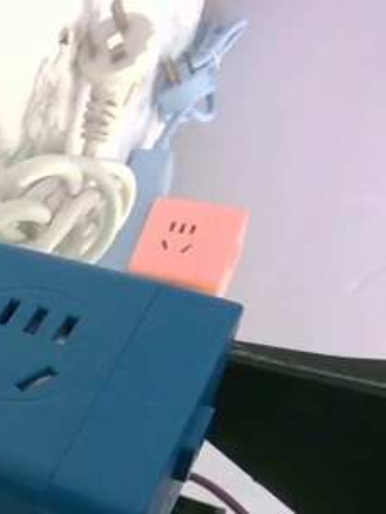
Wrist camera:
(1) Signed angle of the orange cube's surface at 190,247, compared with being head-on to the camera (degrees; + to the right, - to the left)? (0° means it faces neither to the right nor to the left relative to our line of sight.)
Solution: 3
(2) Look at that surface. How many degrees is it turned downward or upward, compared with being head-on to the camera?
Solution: 35 deg up
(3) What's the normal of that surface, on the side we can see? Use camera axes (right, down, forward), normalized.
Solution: x=0.04, y=-0.56, z=-0.83
